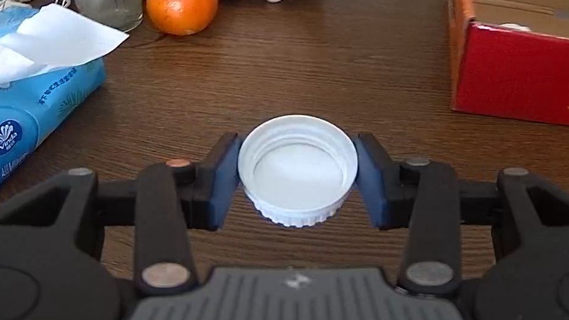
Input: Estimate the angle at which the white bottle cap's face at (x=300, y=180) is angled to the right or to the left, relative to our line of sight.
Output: left by 2°
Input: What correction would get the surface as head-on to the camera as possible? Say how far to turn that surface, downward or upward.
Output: turn it down by 25°
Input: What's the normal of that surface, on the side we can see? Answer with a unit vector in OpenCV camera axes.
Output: (-0.06, -0.47, -0.88)
